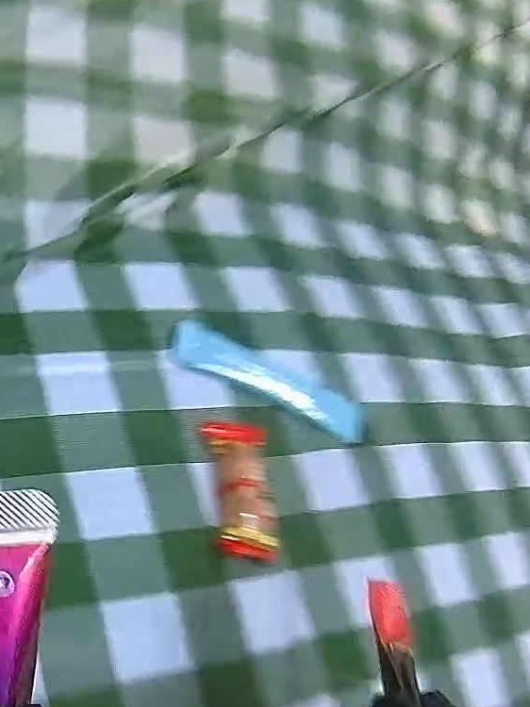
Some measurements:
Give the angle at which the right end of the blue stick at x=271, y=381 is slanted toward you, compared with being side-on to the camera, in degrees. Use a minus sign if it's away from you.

-18

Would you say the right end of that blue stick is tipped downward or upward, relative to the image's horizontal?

down

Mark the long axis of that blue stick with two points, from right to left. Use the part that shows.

x=365, y=433 and x=174, y=333

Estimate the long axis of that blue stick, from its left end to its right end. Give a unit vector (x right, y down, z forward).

x=0.86, y=0.43, z=0.27

